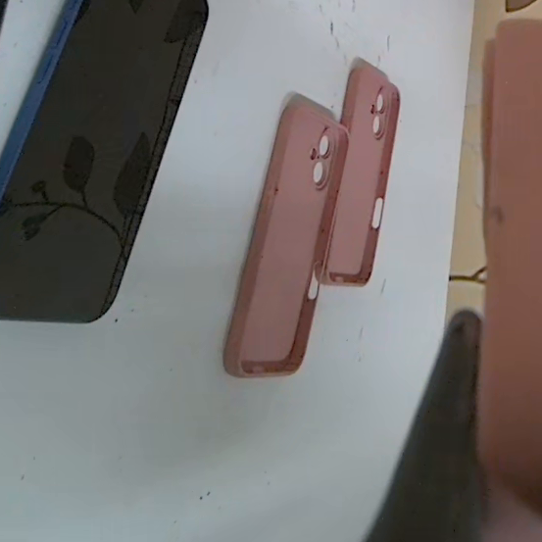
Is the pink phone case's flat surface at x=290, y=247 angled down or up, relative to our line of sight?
down
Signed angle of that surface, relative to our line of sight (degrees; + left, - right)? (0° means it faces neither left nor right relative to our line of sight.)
-60
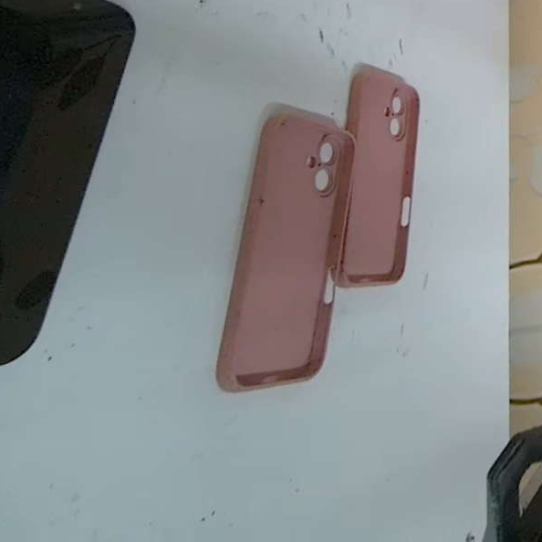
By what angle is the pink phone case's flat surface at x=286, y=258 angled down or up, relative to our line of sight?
up by 2°
